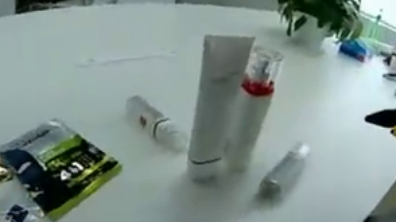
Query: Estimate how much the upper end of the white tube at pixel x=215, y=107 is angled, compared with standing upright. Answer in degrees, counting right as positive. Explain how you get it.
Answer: Ends: upper x=229, y=33; lower x=201, y=181
Axis, lower to upper (right, down, forward): (0.13, -0.85, -0.51)
Up: (0.16, -0.84, -0.52)
Result: -2
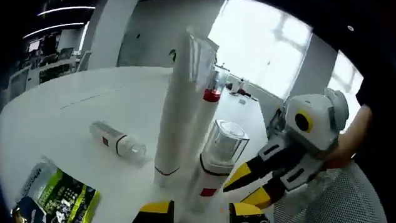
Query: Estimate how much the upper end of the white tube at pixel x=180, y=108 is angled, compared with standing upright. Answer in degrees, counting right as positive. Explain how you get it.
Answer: Ends: upper x=205, y=33; lower x=163, y=186
Axis, lower to upper (right, down, forward): (0.30, -0.89, -0.34)
Up: (0.30, -0.89, -0.35)
Result: 0
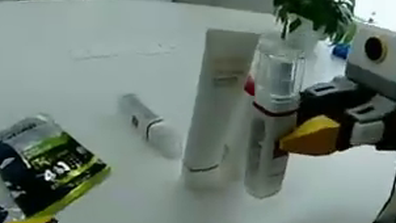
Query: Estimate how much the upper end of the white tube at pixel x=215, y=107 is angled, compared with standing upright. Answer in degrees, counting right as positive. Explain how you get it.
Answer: Ends: upper x=235, y=28; lower x=195, y=187
Axis, lower to upper (right, down, forward): (0.19, -0.85, -0.50)
Up: (0.21, -0.83, -0.51)
Result: -1
